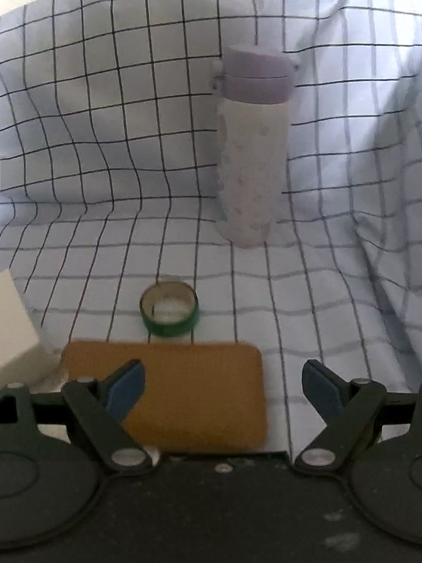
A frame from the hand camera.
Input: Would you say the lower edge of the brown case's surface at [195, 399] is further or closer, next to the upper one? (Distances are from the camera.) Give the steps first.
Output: Normal (right, down, forward): x=-0.01, y=-0.68, z=-0.74
Result: Closer
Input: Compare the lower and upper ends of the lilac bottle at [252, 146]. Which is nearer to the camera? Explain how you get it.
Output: Ends: upper [255, 46]; lower [247, 247]
Axis, lower to upper (right, down, forward): x=-0.04, y=-0.66, z=-0.75
Result: The upper end
